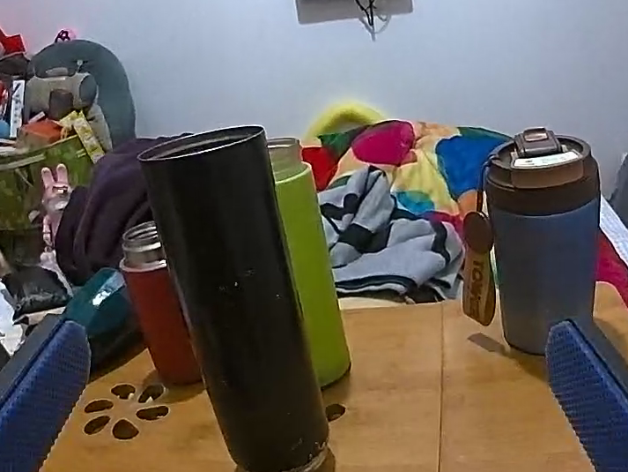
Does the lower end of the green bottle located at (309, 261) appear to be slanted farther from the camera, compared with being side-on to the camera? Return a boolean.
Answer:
True
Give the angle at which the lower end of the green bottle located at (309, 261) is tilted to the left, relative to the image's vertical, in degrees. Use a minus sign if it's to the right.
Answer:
-12
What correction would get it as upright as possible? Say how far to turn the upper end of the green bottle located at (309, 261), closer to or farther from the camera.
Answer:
Turn it 2° closer to the camera.
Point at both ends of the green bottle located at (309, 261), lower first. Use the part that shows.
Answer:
(335, 384) and (284, 137)
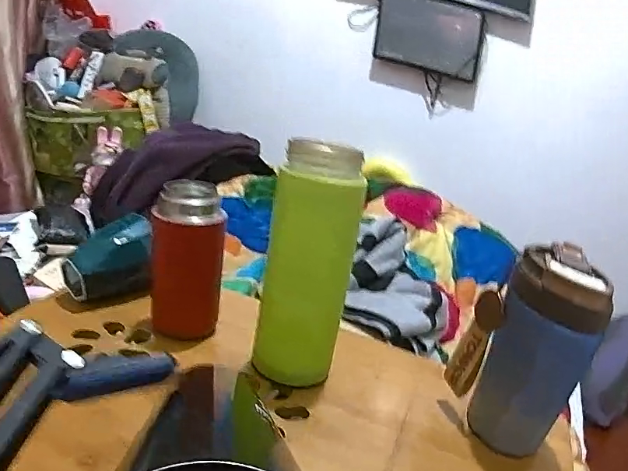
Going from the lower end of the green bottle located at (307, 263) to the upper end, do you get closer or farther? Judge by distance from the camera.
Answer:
Closer.
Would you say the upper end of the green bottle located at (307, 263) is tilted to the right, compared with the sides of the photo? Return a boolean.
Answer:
True
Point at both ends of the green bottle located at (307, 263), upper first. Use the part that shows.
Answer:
(323, 141) and (286, 385)
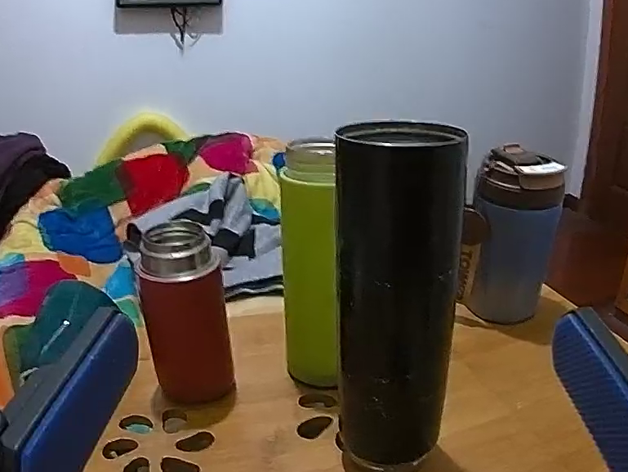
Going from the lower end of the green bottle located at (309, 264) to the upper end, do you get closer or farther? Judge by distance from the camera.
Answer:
Closer.
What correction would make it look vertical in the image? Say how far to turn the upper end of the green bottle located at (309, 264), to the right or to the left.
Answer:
Turn it 3° to the right.
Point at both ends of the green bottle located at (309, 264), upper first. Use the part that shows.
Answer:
(304, 139) and (316, 388)
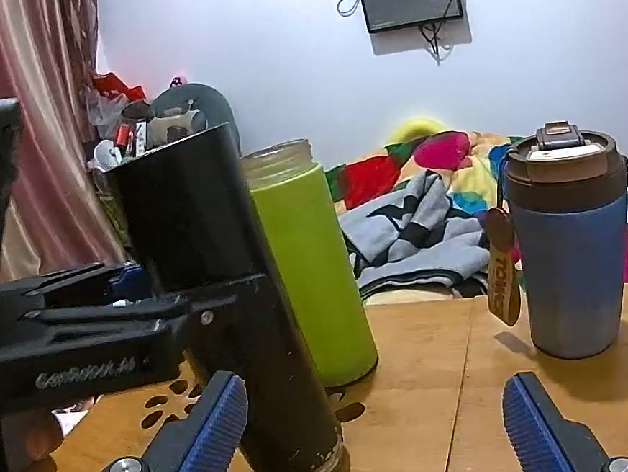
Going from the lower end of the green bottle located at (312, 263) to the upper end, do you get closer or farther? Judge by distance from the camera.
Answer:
Closer.
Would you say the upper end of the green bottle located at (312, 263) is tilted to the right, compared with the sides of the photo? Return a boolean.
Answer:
False
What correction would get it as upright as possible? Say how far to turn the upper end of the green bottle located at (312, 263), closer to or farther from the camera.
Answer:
Turn it 2° closer to the camera.
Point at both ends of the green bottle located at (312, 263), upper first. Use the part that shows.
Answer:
(271, 146) and (356, 380)
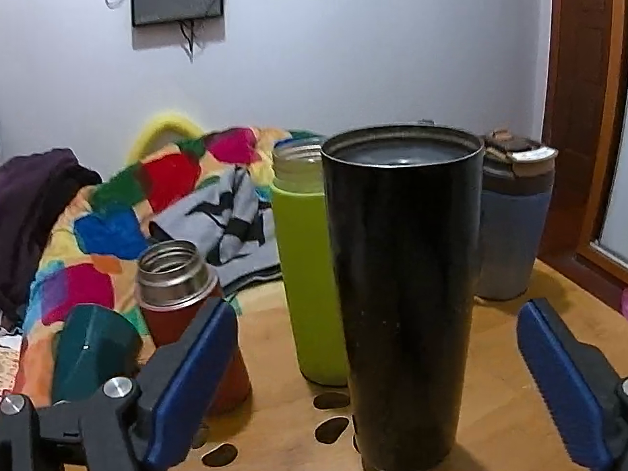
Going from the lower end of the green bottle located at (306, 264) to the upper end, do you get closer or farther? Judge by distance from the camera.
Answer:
Closer.
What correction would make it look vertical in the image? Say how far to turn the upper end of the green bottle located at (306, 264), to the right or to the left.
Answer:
Turn it 8° to the right.
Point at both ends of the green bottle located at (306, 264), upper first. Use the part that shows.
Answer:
(292, 139) and (325, 388)
